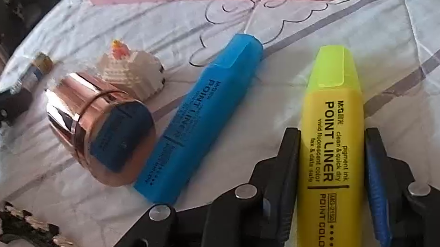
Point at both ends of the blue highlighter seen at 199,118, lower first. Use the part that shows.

151,202 and 253,36

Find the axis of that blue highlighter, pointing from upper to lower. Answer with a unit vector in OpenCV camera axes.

(-0.49, 0.82, -0.30)

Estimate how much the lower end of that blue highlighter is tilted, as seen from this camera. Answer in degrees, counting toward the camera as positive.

18

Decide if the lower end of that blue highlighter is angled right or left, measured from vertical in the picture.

left

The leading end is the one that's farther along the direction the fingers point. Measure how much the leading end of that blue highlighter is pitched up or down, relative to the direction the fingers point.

up by 35°

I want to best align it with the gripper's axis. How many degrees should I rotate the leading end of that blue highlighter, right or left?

turn it left by 22°

